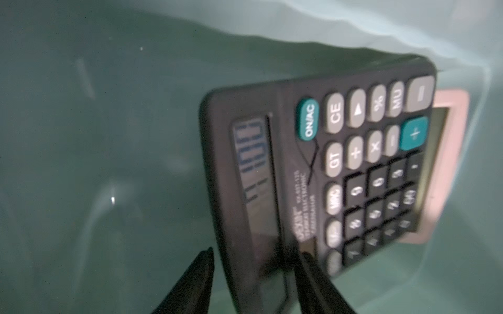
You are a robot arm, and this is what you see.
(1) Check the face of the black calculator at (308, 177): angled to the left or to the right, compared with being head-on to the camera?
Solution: Right
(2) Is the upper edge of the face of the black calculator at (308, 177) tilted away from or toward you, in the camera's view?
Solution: Toward
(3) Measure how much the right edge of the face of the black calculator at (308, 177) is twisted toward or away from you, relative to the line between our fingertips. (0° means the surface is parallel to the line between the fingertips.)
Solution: Away by 23 degrees
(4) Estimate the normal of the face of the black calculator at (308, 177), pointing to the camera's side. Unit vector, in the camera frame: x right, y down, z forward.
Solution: (0.38, 0.12, -0.92)
